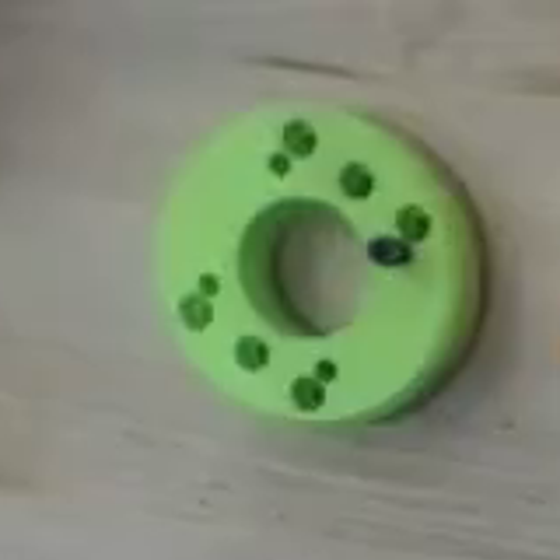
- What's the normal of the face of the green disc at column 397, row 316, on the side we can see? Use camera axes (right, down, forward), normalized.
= (-0.46, -0.06, -0.88)
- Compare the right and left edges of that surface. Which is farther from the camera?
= left
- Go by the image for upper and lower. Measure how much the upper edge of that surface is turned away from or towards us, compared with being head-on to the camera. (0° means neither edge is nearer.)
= away by 3 degrees
